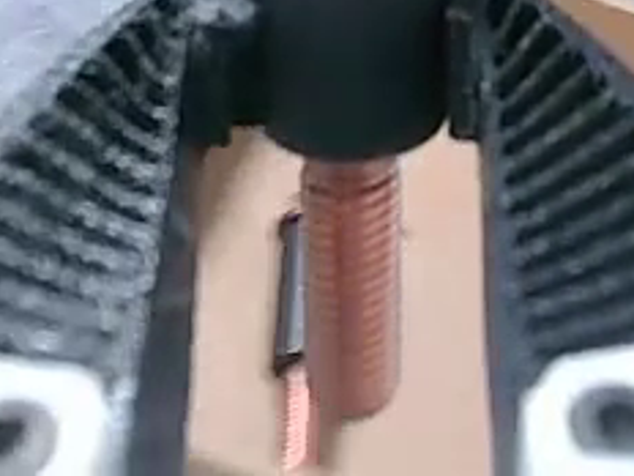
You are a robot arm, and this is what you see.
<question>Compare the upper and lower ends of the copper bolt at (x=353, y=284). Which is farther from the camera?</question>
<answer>lower</answer>
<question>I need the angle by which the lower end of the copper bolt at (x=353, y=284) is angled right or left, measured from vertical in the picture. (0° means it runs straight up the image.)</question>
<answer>right by 2°</answer>
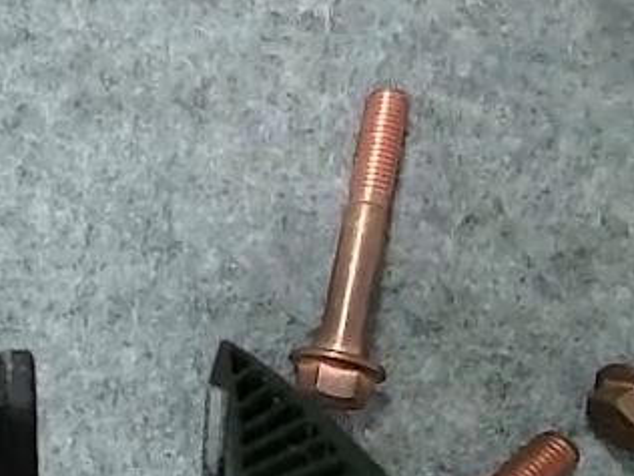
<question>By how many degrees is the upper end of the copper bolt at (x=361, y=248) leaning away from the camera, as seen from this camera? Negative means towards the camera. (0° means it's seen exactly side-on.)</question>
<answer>21</answer>
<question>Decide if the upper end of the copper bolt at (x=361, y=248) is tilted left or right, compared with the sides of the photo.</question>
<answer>right</answer>
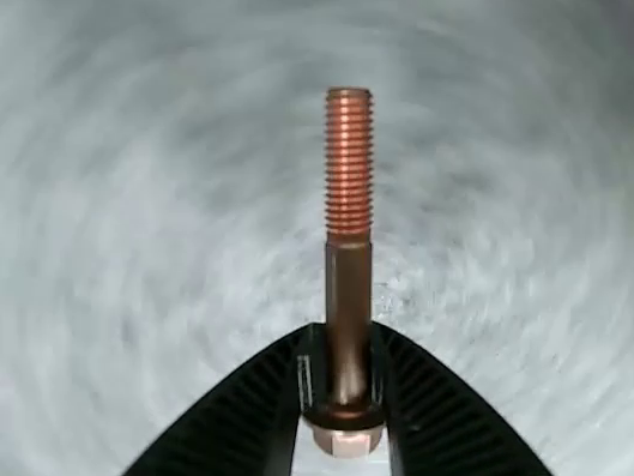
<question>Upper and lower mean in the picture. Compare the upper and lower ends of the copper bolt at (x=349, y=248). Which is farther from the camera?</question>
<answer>lower</answer>
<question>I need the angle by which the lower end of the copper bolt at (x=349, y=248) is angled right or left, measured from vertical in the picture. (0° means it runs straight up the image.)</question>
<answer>0°</answer>
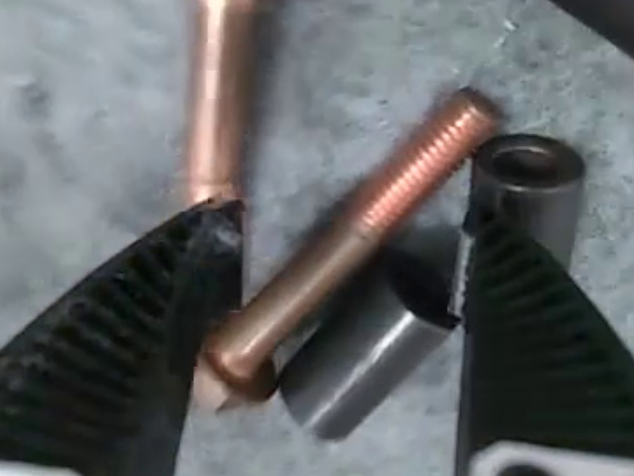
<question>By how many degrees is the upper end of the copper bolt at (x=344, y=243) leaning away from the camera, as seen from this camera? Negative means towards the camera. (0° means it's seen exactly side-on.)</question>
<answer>-24</answer>
